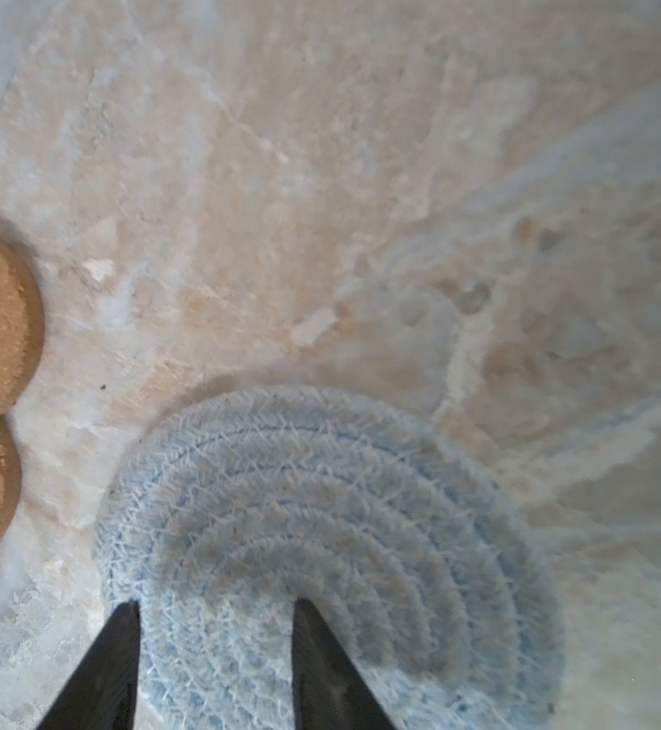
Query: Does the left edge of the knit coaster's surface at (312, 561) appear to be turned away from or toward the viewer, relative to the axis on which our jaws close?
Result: Away from the viewer
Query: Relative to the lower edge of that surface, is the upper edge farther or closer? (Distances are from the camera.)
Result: Closer
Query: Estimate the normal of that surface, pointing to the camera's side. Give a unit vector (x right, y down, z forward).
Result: x=0.00, y=0.10, z=-0.99
